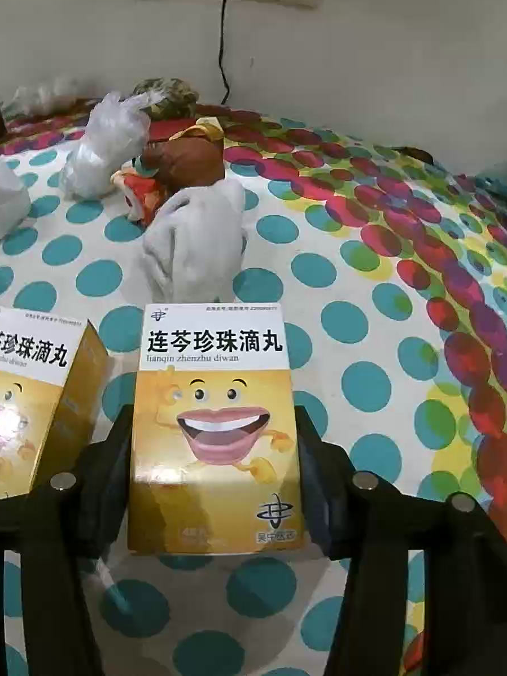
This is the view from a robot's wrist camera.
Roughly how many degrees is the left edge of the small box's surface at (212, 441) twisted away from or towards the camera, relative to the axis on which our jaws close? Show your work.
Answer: Normal (right, down, forward): (0.11, -0.47, -0.88)
Line between the fingertips: (0.99, 0.00, 0.12)
Result: 0°
